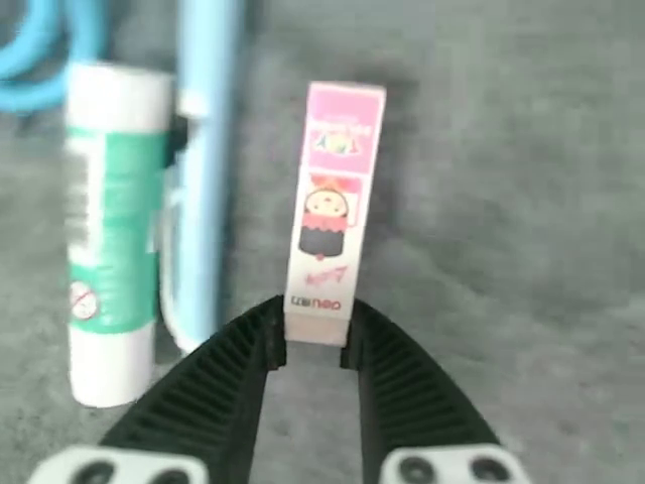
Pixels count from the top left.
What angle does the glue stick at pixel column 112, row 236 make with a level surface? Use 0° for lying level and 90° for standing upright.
1 deg
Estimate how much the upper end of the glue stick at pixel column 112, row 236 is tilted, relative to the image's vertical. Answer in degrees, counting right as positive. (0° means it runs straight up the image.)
1
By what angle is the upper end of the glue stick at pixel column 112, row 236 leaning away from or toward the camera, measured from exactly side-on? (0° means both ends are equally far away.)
20 deg toward
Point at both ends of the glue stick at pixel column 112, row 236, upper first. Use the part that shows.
column 114, row 64 and column 110, row 406
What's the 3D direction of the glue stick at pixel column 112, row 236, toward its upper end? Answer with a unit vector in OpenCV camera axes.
(0.14, -0.95, -0.29)
